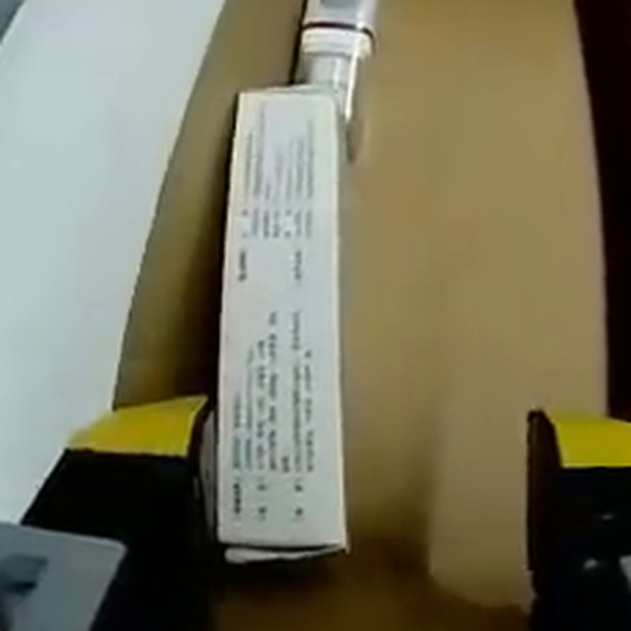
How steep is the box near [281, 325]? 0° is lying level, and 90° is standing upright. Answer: 3 degrees.
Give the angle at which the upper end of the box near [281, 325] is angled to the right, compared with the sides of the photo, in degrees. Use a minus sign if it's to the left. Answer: 0
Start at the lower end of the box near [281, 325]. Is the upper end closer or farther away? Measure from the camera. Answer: Farther away.
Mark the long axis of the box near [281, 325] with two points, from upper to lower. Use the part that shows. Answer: [289, 89] and [285, 560]
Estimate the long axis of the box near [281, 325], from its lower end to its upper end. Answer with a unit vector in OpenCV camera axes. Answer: (-0.01, -0.95, 0.30)
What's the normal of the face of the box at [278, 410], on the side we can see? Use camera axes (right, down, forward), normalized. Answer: (-0.06, -0.34, -0.94)
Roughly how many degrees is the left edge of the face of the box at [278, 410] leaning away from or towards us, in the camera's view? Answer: Away by 7 degrees.
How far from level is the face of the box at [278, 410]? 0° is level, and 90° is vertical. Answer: 6 degrees.
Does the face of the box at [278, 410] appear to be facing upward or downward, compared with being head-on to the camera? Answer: Up.
